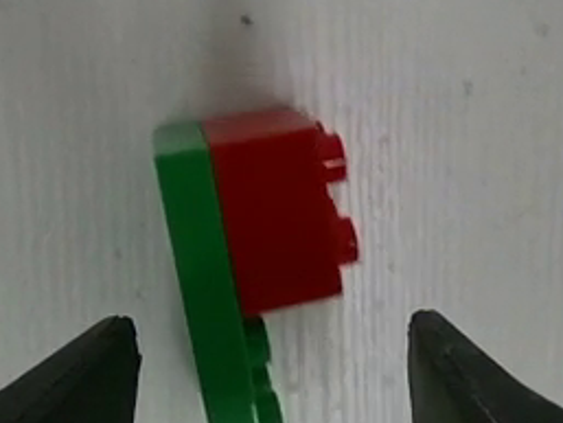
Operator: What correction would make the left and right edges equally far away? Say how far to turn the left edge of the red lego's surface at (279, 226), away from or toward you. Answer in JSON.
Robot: {"turn": "away", "degrees": 8}
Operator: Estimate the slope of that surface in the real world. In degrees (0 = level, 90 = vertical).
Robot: 4 degrees
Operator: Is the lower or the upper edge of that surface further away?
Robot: lower
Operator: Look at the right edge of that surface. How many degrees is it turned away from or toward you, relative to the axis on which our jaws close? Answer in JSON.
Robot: {"direction": "away", "degrees": 10}
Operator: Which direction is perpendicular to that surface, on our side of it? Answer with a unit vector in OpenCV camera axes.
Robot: (0.14, 0.17, -0.98)
